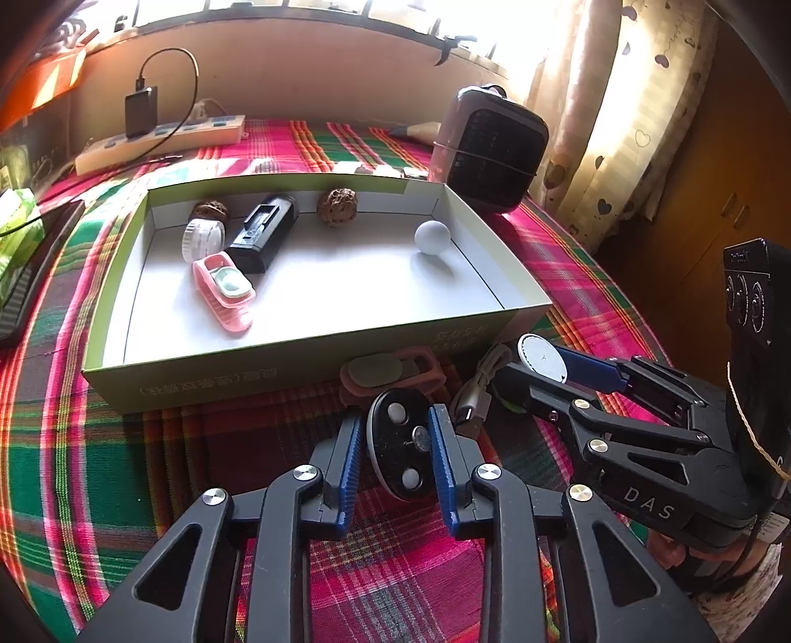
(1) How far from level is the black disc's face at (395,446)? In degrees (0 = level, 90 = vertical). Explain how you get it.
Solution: Normal (right, down, forward): [0.53, -0.52, -0.67]
Up: [0.28, -0.63, -0.72]
Result: 16 deg.
